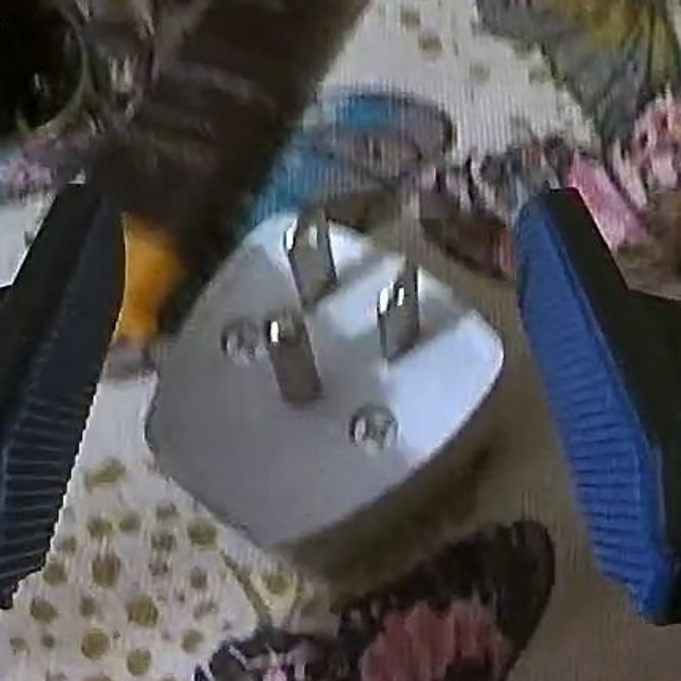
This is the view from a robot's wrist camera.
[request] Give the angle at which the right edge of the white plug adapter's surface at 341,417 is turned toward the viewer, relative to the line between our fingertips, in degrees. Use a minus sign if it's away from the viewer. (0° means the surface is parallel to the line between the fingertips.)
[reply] 8
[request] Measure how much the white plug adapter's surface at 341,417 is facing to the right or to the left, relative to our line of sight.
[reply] 6 degrees left
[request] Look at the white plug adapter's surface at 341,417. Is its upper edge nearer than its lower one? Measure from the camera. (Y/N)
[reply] N
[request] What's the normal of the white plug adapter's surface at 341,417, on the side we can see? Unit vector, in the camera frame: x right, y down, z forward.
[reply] (-0.11, -0.30, -0.95)
